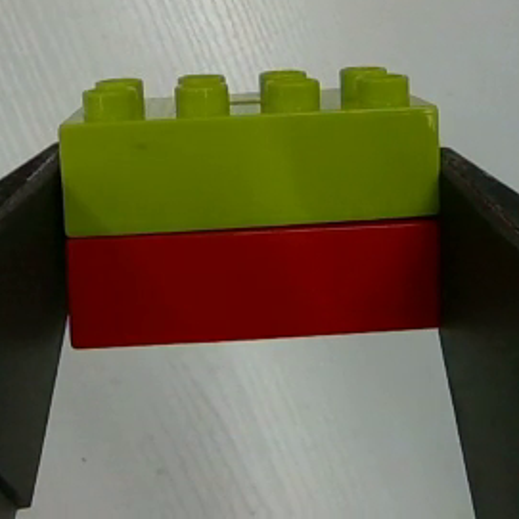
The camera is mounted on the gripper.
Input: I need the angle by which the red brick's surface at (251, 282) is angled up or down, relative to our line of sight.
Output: down by 24°
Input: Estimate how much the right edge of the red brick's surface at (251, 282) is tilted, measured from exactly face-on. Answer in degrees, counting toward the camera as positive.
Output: -3
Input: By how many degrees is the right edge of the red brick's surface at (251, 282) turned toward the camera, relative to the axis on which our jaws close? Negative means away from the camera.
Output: -4
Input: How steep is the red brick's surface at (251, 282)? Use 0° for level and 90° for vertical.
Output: 20°
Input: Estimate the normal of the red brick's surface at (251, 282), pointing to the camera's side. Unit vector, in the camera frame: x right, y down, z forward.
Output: [0.06, 0.37, -0.93]
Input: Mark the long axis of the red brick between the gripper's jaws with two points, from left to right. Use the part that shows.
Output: (68, 301) and (444, 271)
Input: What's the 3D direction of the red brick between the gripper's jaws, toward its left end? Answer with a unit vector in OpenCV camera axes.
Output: [-1.00, 0.08, -0.03]
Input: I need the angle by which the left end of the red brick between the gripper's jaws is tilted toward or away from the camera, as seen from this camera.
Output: toward by 2°
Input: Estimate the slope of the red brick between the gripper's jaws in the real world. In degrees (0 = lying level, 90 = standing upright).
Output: 9°
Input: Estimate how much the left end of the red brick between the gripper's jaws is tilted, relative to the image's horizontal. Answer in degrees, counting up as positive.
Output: -5
